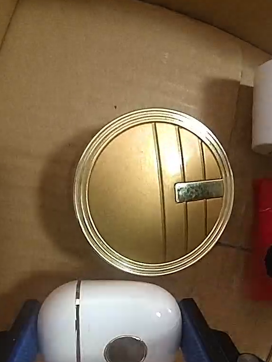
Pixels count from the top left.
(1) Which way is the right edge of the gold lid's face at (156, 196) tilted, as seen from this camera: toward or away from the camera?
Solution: away
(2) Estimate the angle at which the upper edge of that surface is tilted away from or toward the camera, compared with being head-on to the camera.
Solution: 7 deg toward
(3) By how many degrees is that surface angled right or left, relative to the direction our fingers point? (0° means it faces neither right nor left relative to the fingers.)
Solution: 6 deg right
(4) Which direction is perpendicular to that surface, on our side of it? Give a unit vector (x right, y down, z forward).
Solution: (0.22, 0.06, -0.97)
